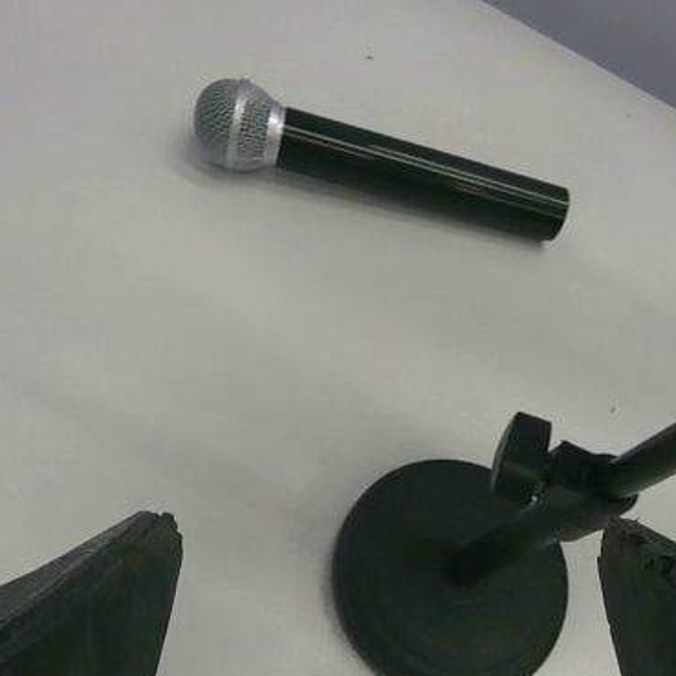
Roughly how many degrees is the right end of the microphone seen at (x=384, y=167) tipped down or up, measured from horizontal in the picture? Down by 17 deg.
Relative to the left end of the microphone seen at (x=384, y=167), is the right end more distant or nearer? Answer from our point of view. More distant.
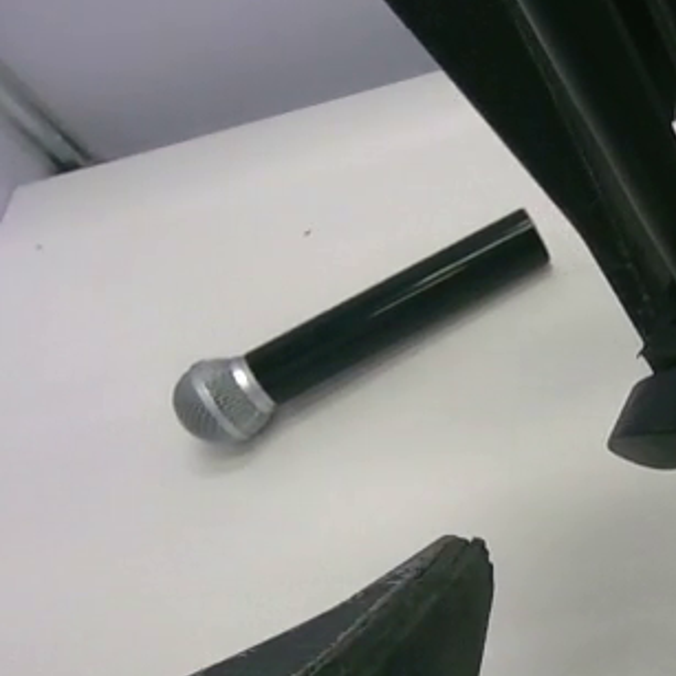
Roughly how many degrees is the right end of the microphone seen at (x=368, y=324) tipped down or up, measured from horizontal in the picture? Up by 28 deg.
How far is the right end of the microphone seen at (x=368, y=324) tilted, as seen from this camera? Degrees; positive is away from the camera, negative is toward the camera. -5
